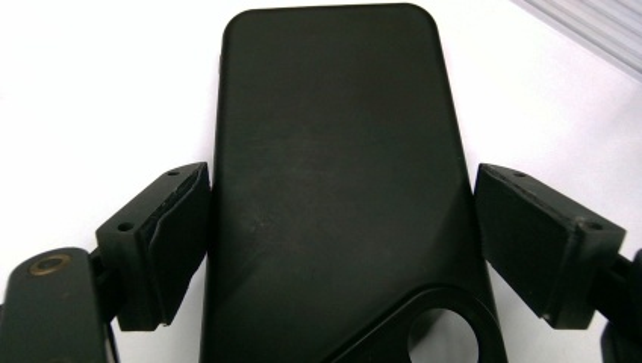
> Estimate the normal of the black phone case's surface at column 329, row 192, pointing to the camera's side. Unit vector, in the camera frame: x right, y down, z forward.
(0.01, -0.31, -0.95)
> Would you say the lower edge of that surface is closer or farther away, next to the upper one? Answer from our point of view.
Closer
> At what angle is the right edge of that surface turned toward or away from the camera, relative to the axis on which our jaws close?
1° away
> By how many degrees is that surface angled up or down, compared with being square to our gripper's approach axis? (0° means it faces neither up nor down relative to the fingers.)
36° up
